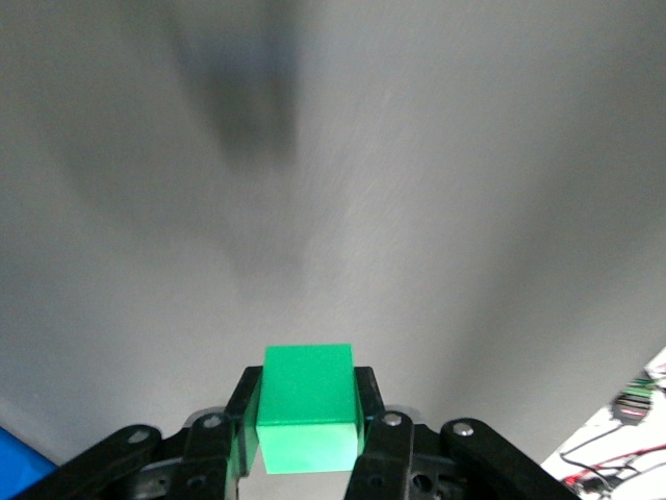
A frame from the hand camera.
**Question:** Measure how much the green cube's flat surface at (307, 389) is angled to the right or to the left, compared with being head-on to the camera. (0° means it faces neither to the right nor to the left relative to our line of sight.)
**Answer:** 3 deg to the left

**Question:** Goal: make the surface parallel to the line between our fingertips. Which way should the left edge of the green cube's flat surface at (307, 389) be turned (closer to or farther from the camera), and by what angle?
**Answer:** turn it 2 deg farther from the camera

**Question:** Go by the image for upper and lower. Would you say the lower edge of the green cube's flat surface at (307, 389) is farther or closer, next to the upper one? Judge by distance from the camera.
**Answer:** closer

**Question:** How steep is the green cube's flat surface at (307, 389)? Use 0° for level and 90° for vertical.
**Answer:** 83 deg

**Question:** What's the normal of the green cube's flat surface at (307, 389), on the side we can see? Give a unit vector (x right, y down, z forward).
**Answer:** (0.01, -0.83, -0.56)

